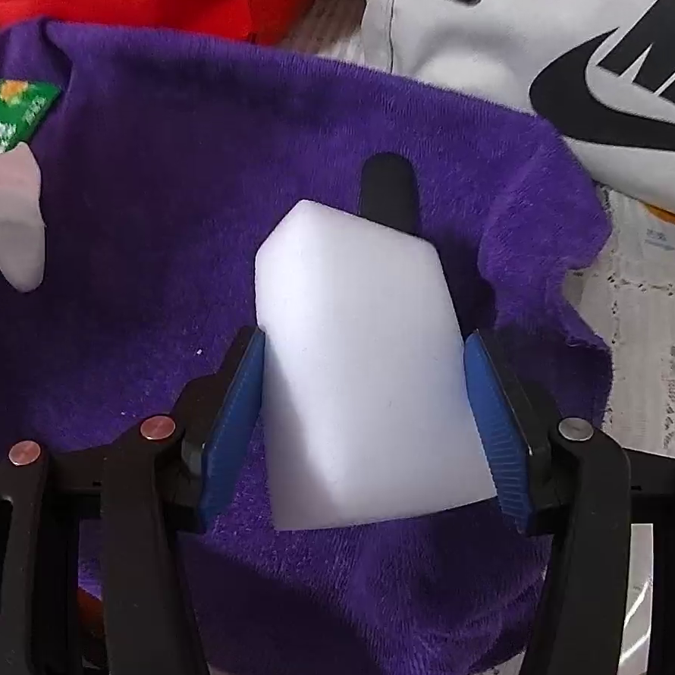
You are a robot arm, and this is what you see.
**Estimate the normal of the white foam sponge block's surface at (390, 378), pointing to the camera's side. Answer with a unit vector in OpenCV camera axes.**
x=0.46, y=-0.32, z=-0.83

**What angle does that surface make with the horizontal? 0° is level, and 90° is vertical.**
30°

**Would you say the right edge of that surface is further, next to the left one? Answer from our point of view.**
Yes

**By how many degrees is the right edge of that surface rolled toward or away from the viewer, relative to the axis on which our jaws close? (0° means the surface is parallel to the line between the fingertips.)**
Away from the viewer by 30°

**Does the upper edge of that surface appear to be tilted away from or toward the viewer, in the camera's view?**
Away from the viewer

